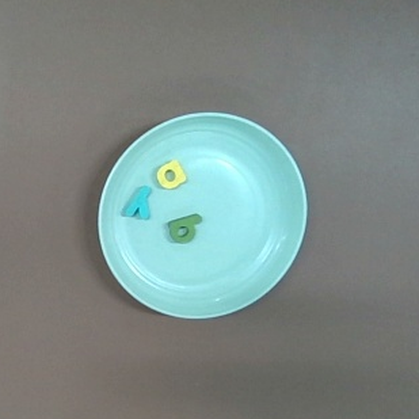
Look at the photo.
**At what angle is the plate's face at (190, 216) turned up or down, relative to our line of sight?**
6 degrees down

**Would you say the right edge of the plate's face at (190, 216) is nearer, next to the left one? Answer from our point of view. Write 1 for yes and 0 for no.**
0

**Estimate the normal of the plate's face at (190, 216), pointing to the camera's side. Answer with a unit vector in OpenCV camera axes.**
[0.27, 0.09, -0.96]

